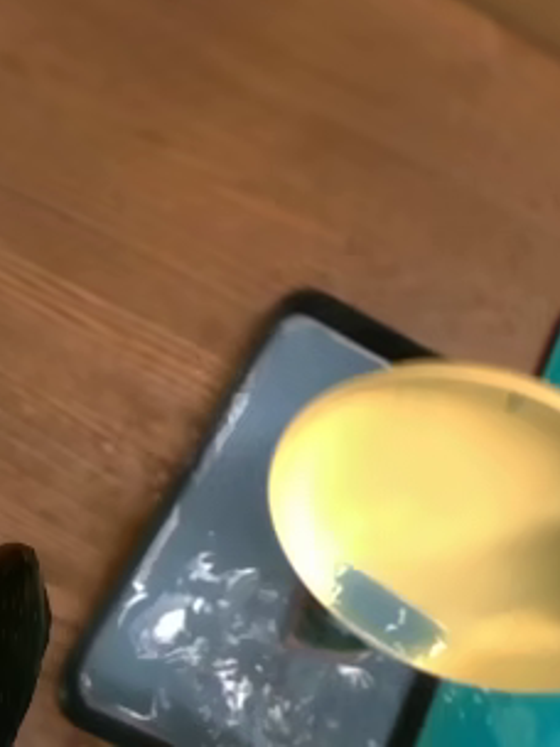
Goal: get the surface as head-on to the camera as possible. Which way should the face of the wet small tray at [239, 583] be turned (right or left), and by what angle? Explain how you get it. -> Normal (right, down, forward): (0.09, -0.28, -0.95)
Result: turn it 2 degrees left
